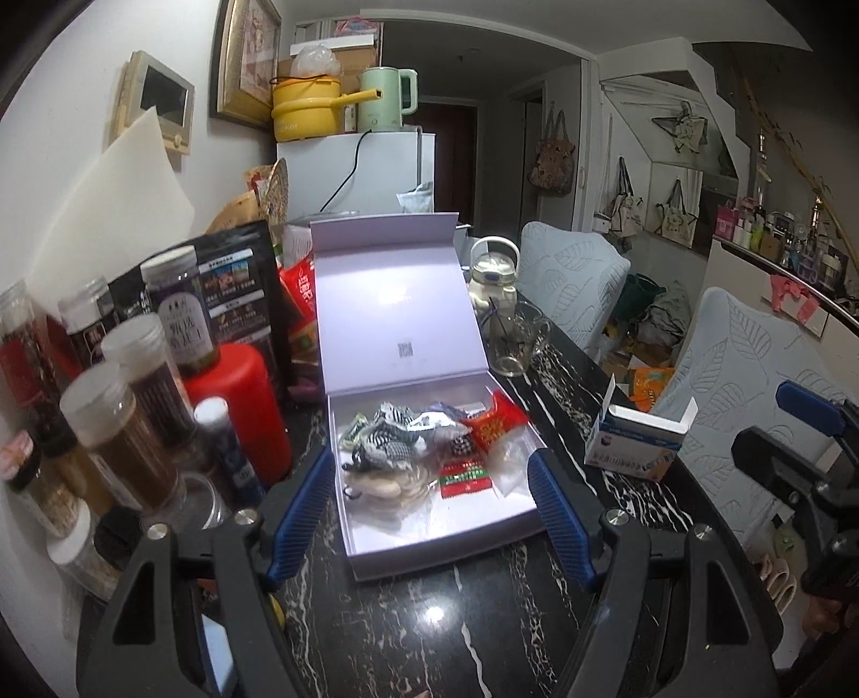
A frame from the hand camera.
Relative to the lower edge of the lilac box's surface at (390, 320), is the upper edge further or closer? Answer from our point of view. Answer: further
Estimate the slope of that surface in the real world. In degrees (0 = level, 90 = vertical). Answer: 40 degrees
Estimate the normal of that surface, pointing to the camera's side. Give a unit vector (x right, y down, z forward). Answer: [0.19, -0.35, -0.92]
